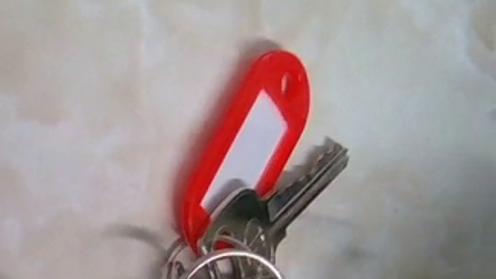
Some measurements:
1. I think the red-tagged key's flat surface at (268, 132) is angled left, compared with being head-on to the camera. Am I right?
no
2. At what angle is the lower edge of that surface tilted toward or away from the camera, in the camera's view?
4 deg away
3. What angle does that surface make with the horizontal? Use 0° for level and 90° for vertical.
7 deg
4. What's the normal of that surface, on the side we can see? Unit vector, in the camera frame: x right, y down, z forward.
x=0.72, y=0.06, z=-0.69
